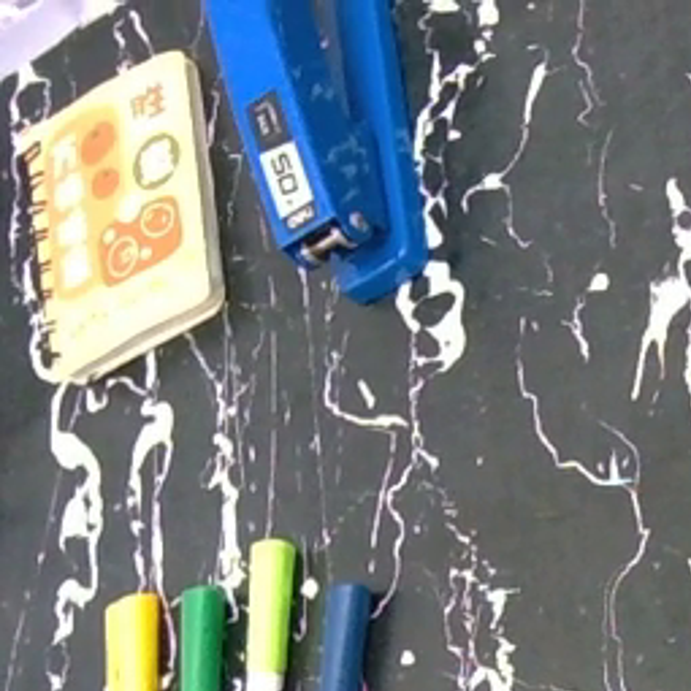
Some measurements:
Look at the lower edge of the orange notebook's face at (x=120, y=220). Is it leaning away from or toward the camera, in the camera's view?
toward
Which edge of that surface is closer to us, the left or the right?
right
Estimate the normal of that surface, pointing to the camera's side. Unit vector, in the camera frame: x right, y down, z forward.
(-0.69, -0.33, -0.64)
